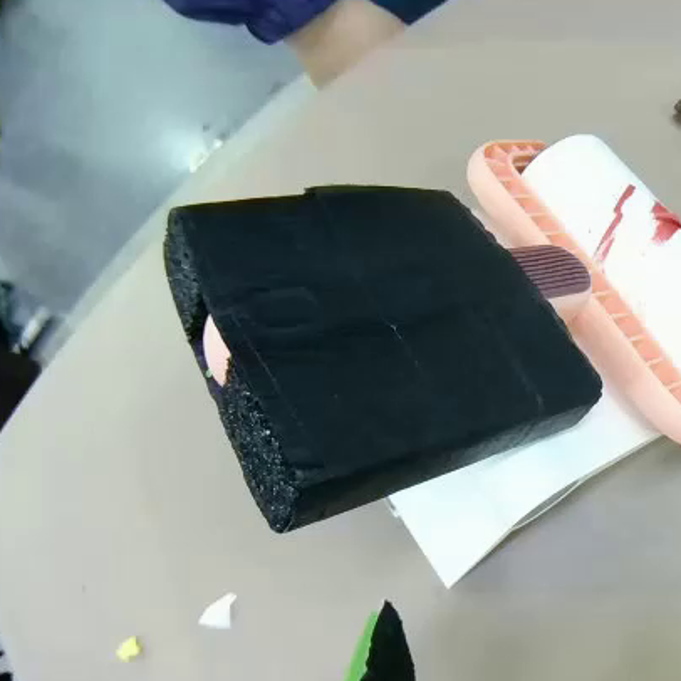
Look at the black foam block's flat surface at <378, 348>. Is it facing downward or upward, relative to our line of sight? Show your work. Normal (right, down, forward): x=0.29, y=-0.57, z=-0.77
Result: Up
